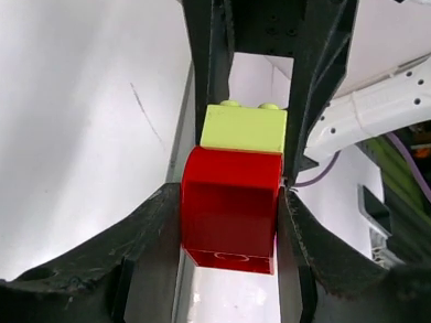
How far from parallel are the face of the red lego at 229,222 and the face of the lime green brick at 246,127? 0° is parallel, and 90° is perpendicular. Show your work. Normal (right, down, forward): x=-0.17, y=0.22, z=-0.96
Other normal: x=-0.10, y=-0.53, z=-0.84
Result: 45 deg
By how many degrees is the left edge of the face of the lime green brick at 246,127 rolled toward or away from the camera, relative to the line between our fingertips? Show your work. Normal (right, down, forward): x=-0.10, y=-0.53, z=-0.84
Line between the fingertips: x=1.00, y=0.01, z=-0.07
Result: away from the camera by 2 deg
